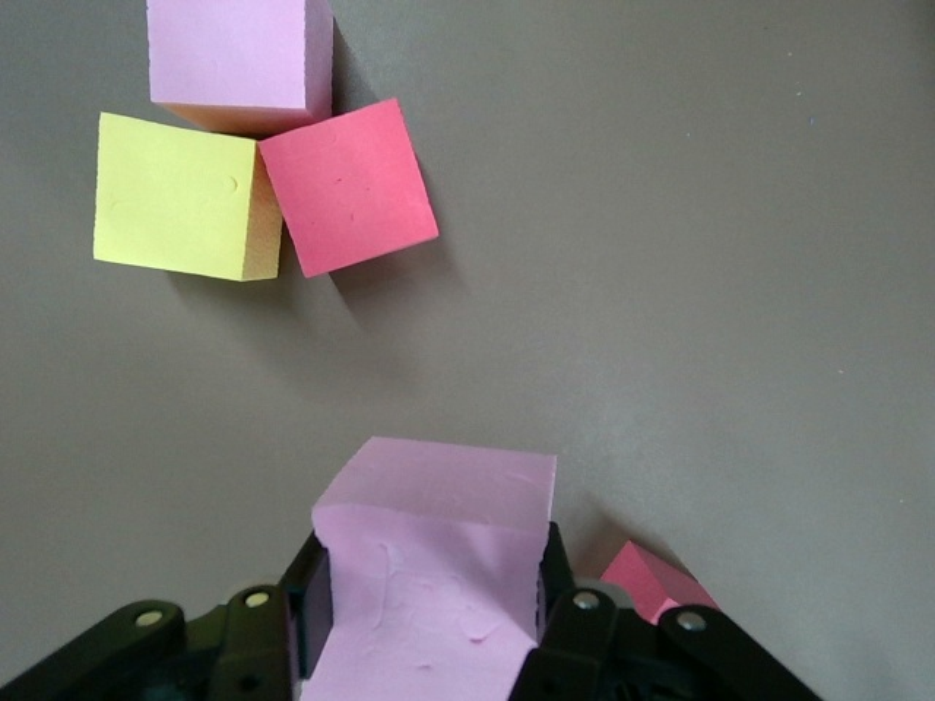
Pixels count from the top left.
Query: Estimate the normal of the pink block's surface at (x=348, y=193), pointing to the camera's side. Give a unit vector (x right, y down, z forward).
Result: [0.07, 0.18, -0.98]
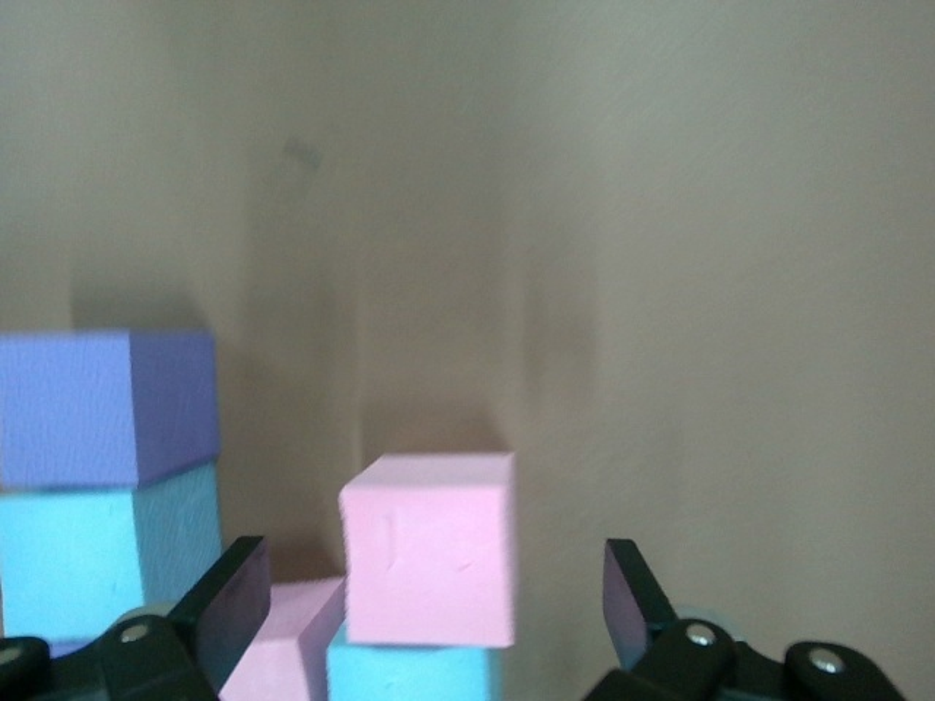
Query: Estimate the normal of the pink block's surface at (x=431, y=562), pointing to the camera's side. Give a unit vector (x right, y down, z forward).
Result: [-0.10, -0.01, -1.00]
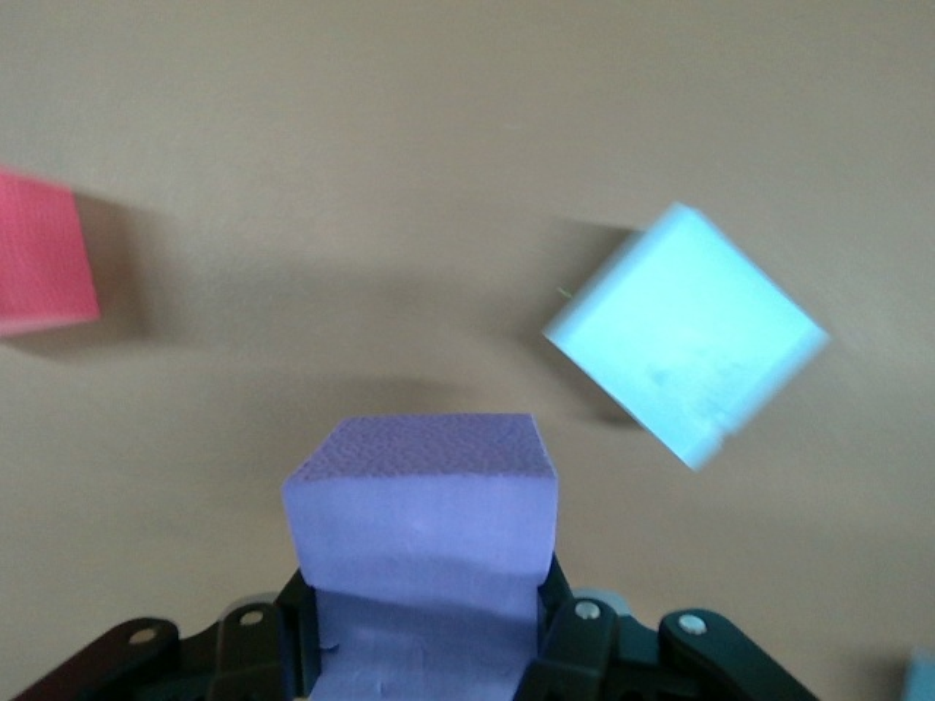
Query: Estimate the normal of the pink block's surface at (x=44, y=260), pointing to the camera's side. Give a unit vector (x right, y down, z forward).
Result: [0.98, -0.16, -0.09]
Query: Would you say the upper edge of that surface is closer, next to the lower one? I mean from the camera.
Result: nope
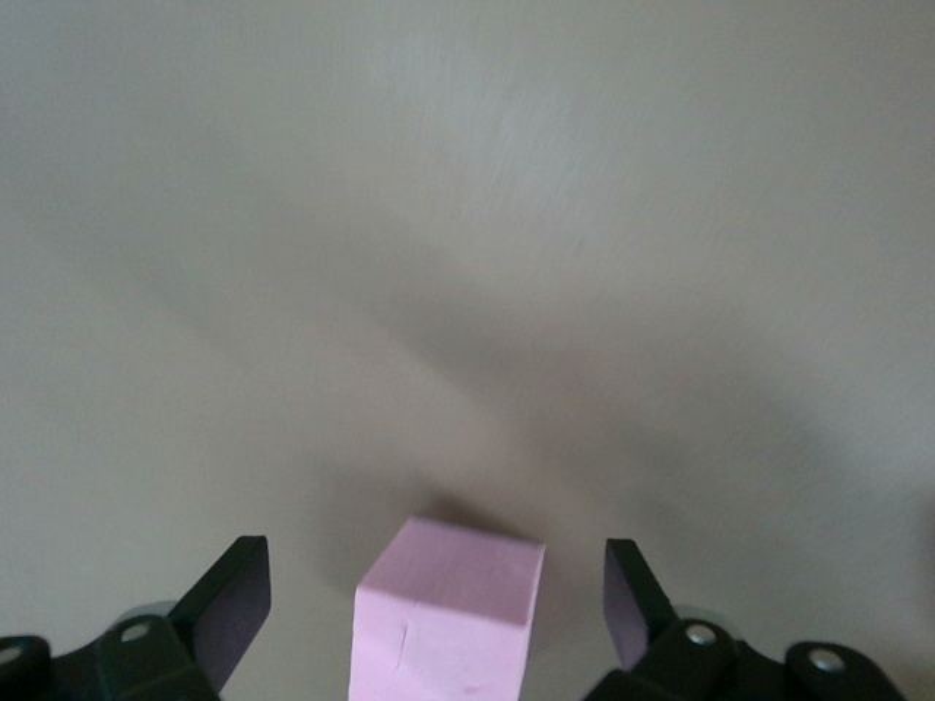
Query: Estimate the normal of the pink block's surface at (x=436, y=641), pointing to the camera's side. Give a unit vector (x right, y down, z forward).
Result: [-0.20, 0.14, -0.97]
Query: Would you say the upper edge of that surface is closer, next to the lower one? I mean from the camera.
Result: yep
